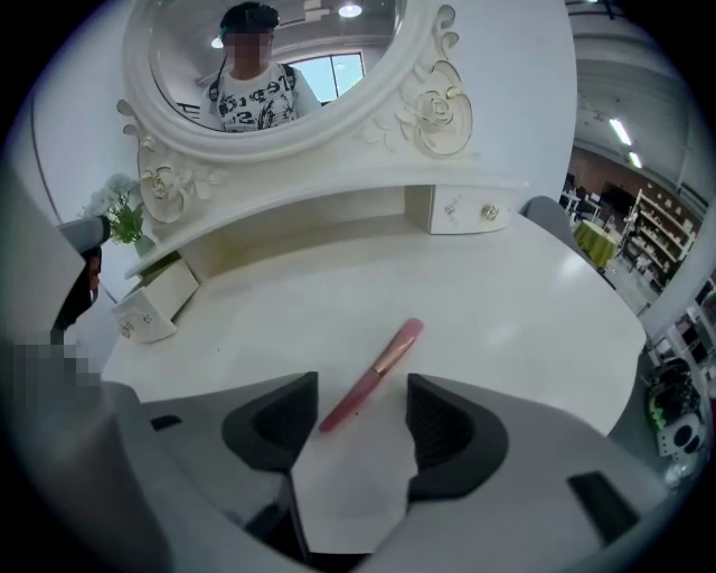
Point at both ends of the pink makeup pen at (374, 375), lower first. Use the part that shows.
(321, 431) and (419, 320)

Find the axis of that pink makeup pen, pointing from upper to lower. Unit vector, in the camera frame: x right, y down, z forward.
(-0.68, 0.61, -0.40)

